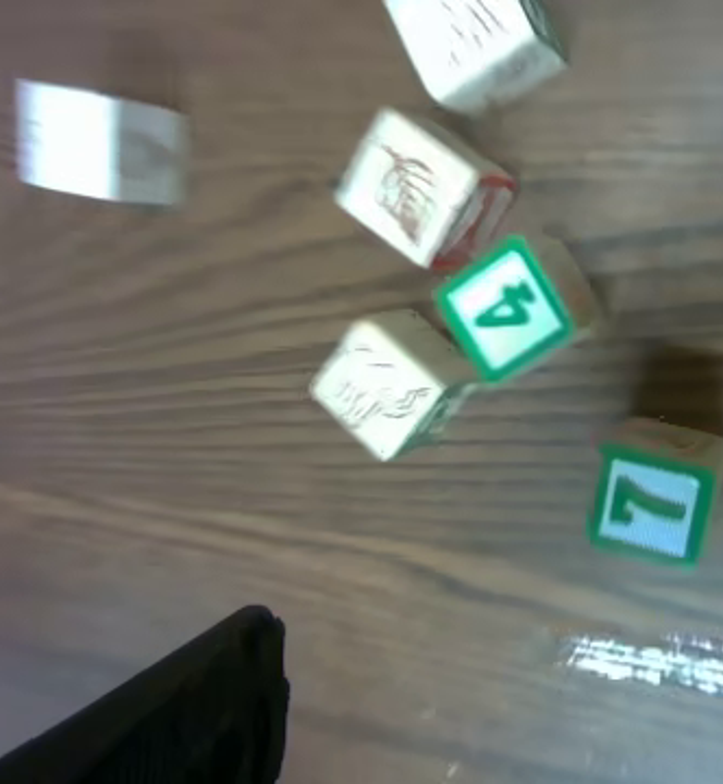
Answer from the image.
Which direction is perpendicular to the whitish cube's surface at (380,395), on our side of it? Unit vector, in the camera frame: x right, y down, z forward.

x=-0.59, y=0.20, z=-0.78

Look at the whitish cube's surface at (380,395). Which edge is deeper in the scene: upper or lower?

lower

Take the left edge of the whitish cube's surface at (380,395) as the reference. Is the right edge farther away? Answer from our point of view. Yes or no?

no

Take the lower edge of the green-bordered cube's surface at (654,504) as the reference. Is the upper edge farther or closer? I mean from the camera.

closer

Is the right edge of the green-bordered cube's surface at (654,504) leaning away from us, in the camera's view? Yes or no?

no

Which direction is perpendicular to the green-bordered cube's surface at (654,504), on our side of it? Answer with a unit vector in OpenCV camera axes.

x=-0.56, y=0.18, z=-0.81

